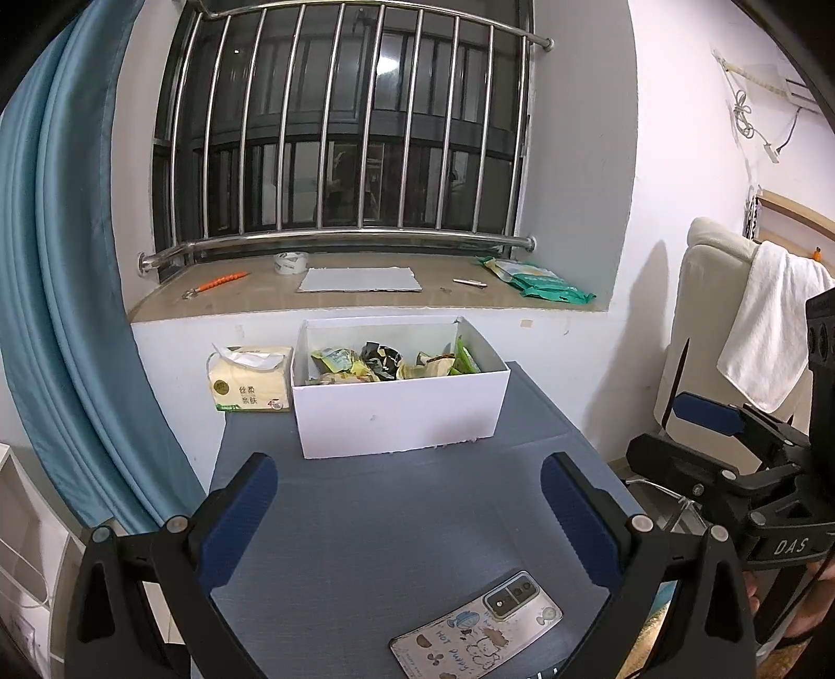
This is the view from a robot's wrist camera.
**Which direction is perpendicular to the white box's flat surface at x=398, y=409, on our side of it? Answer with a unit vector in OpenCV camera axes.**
x=0.26, y=0.44, z=-0.86

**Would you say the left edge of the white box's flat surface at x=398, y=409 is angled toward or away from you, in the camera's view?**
toward

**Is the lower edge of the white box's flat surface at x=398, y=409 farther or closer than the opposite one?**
farther

